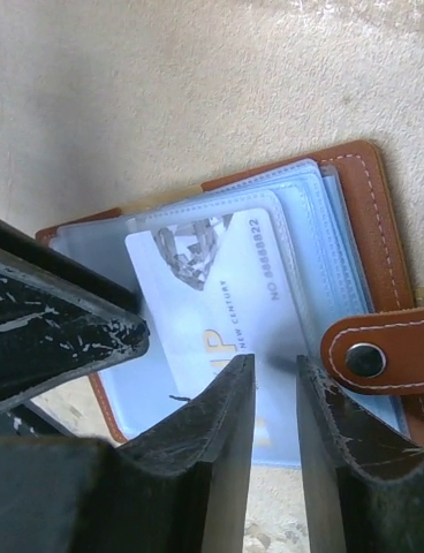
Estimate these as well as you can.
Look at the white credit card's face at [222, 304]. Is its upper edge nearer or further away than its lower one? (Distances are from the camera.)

Nearer.

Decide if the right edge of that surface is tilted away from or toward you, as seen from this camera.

Toward.

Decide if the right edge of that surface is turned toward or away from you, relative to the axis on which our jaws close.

Toward.

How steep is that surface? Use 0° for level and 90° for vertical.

6°.

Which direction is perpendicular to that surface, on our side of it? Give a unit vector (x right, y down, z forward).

[-0.54, 0.37, -0.76]

